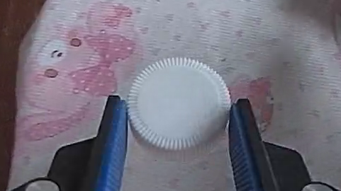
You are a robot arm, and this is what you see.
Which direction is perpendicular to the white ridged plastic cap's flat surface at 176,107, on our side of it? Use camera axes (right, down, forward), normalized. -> [-0.05, -0.35, -0.94]
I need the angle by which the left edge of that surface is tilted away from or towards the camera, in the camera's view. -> away from the camera by 2°
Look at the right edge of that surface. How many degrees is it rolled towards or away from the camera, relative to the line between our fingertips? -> towards the camera by 3°
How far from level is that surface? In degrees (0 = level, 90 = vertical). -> 10°
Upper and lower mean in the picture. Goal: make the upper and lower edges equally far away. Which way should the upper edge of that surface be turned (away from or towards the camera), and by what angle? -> turn it towards the camera by 19°
